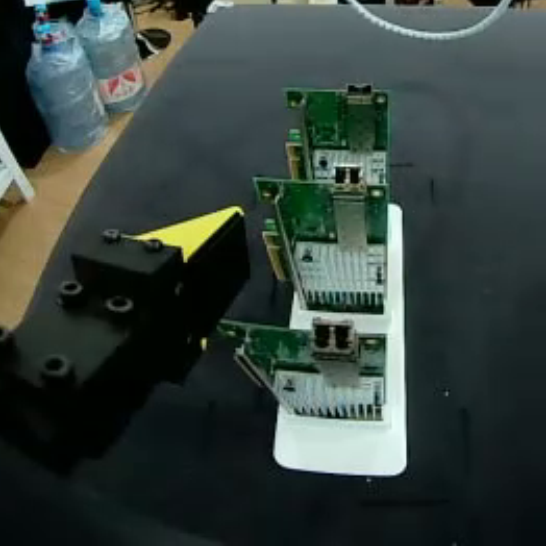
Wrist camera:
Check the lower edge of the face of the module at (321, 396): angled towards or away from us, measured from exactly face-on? away
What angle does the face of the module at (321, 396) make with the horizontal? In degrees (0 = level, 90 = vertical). 85°
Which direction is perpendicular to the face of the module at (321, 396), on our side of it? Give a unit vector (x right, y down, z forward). [-0.15, 0.81, -0.57]
